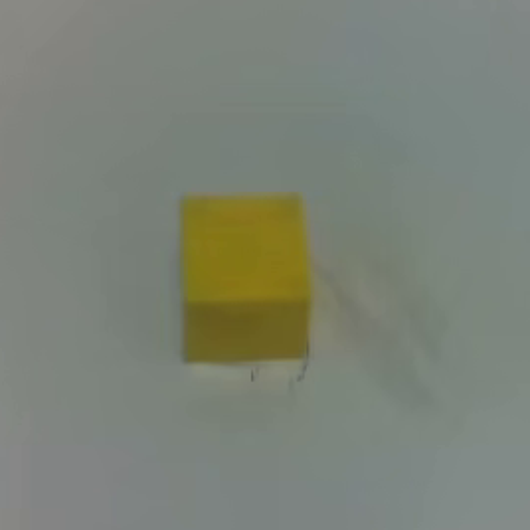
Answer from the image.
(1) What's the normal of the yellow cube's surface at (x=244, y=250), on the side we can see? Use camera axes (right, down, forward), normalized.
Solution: (0.04, -0.54, -0.84)
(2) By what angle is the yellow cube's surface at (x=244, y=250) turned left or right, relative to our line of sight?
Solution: Right by 2 degrees
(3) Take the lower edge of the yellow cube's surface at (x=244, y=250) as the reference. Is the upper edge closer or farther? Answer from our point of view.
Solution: Farther
